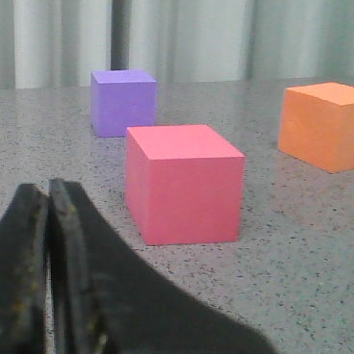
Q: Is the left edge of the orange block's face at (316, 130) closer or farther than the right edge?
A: farther
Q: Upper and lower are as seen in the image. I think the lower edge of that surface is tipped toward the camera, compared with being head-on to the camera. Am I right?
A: no
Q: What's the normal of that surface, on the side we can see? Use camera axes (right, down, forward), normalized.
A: x=-0.83, y=0.18, z=-0.54
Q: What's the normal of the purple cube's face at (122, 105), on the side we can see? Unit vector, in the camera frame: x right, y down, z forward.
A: x=0.30, y=0.41, z=-0.86
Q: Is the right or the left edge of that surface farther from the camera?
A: right
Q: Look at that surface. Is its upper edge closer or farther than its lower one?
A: closer
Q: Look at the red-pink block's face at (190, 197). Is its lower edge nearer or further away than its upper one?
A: further away
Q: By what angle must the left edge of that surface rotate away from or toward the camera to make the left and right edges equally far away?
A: turn it 20° away from the camera
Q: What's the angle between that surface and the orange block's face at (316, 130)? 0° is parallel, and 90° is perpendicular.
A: 72°
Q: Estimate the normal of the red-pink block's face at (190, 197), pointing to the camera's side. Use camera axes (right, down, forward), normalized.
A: x=0.28, y=0.43, z=-0.86
